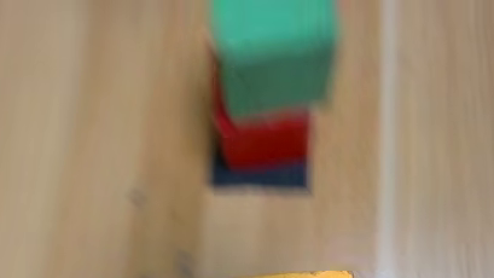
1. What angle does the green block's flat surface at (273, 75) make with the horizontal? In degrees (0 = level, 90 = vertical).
87°
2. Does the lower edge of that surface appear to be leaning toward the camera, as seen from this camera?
No
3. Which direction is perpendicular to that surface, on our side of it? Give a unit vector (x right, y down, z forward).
x=0.10, y=0.83, z=-0.55
